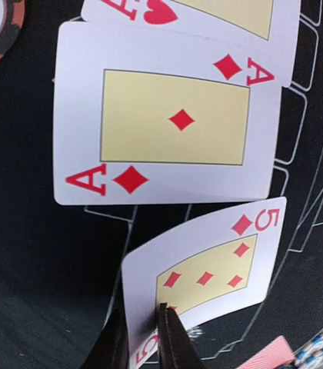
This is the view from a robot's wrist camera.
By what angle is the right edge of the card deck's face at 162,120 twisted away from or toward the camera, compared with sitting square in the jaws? 13° away
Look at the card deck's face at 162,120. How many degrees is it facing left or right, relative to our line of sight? 17° right
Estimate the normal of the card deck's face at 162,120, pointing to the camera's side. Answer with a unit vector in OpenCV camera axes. [0.28, 0.27, -0.92]
